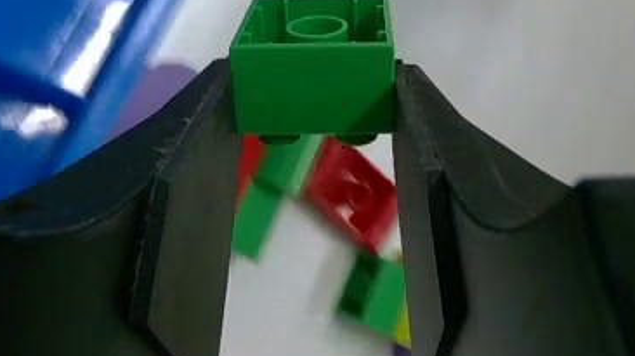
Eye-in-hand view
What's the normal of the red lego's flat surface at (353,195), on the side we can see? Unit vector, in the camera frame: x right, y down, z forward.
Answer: (0.38, 0.10, -0.92)
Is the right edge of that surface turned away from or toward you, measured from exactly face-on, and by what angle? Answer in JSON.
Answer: {"direction": "away", "degrees": 25}
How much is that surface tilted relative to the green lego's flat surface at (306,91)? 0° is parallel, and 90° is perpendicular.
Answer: 32 deg
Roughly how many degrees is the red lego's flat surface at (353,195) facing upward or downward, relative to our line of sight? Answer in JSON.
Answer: {"direction": "down", "degrees": 7}
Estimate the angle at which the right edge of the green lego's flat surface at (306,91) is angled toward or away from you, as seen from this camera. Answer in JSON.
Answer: {"direction": "toward", "degrees": 6}
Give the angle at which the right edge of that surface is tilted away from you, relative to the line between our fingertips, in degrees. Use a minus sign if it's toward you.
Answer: -2
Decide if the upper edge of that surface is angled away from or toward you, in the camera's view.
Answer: Toward
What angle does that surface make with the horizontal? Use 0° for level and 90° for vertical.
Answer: 36 deg
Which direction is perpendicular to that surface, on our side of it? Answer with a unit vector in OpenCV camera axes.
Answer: (-0.08, 0.42, -0.90)
